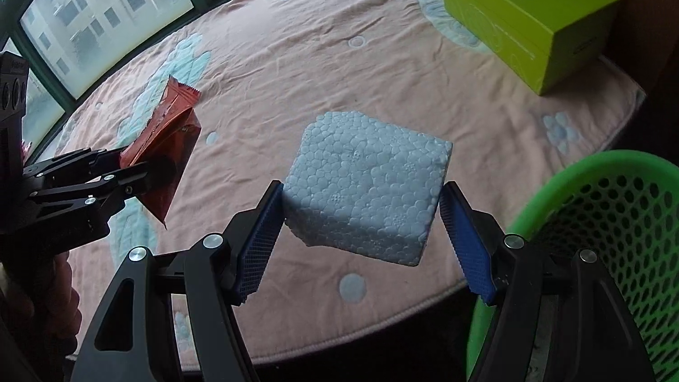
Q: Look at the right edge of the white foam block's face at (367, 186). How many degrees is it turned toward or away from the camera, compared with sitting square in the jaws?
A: toward by 9 deg
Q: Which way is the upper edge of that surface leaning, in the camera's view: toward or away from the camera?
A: away
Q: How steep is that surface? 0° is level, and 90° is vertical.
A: 12 deg
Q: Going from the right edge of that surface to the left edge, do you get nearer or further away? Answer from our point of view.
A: further away
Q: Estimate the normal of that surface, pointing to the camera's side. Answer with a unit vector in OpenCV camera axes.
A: [-0.23, -0.21, -0.95]
